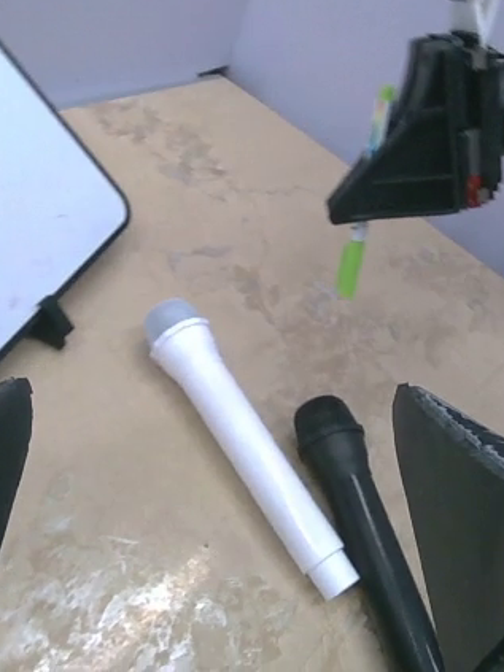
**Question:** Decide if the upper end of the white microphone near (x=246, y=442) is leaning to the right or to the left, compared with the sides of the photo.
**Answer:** Left.

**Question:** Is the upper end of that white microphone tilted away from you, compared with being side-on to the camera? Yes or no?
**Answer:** Yes.

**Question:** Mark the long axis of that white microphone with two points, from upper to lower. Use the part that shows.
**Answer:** (x=159, y=305) and (x=342, y=592)

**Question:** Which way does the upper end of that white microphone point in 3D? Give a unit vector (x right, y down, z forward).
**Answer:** [-0.53, -0.77, 0.36]

